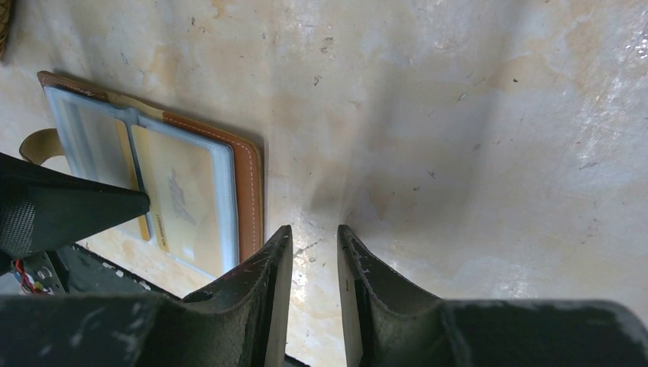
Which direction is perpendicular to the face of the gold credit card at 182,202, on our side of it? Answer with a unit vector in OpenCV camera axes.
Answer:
[-0.44, 0.44, -0.78]
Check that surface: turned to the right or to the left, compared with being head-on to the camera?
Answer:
left
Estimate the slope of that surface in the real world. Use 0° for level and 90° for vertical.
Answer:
1°
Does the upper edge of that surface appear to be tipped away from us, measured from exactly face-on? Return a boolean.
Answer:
false
